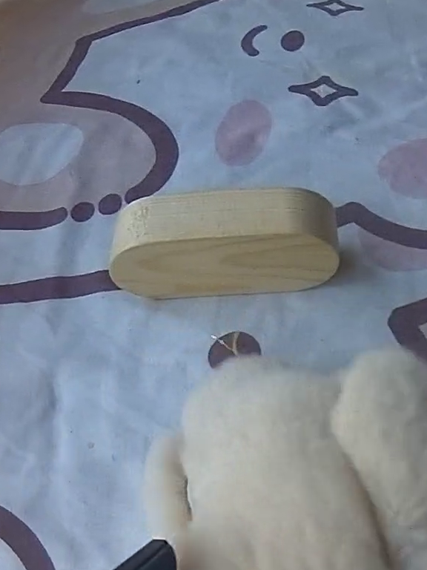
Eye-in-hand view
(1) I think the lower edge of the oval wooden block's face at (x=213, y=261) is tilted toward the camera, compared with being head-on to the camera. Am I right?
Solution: no
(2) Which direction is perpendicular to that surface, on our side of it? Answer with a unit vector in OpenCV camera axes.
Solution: (-0.04, 0.81, -0.58)
